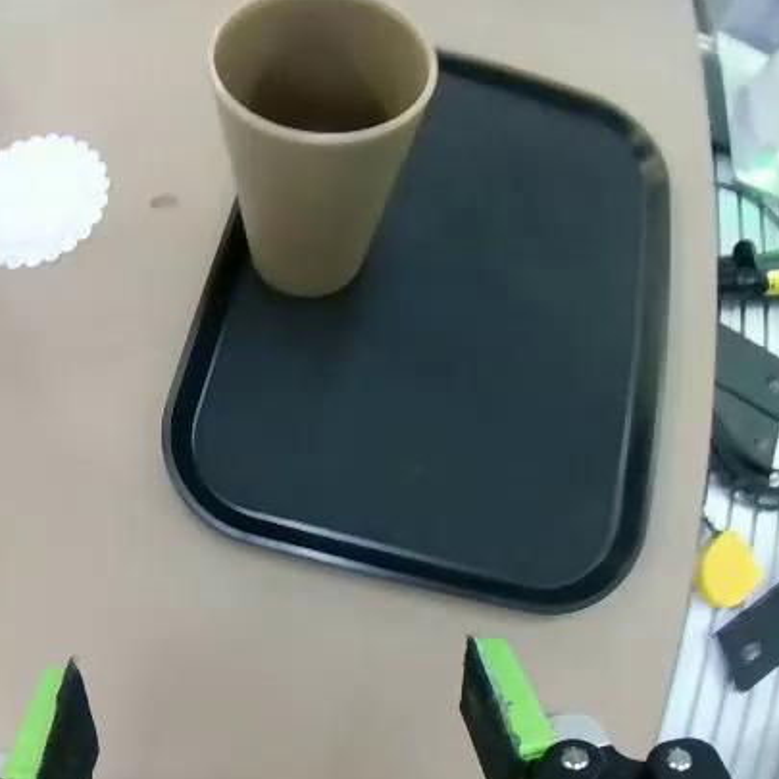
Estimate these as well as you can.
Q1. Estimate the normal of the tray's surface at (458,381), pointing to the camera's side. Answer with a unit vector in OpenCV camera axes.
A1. (0.16, -0.30, -0.94)

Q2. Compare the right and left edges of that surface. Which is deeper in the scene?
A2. the right edge

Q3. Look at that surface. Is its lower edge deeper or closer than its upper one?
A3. closer

